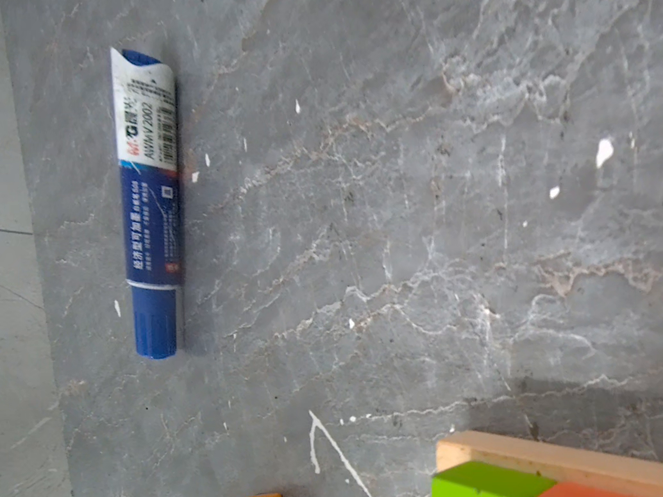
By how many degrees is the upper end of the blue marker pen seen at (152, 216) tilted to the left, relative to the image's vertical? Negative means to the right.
4
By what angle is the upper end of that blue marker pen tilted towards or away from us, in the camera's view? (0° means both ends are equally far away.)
towards by 3°
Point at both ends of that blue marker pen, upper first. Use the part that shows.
(141, 53) and (161, 358)
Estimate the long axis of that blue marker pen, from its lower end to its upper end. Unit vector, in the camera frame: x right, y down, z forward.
(0.10, -0.99, -0.06)
